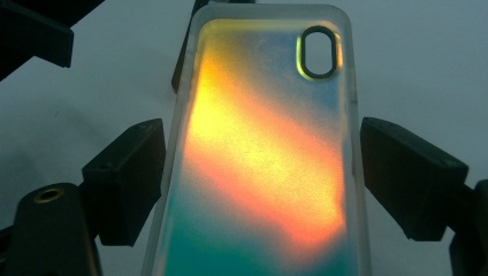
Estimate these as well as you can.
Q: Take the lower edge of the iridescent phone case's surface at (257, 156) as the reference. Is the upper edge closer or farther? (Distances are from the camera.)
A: farther
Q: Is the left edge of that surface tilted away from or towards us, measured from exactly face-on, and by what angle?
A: 0°
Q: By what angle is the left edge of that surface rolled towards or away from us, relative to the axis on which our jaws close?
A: 3° away from us
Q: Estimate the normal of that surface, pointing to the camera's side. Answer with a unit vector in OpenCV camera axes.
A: x=-0.04, y=-0.31, z=-0.95
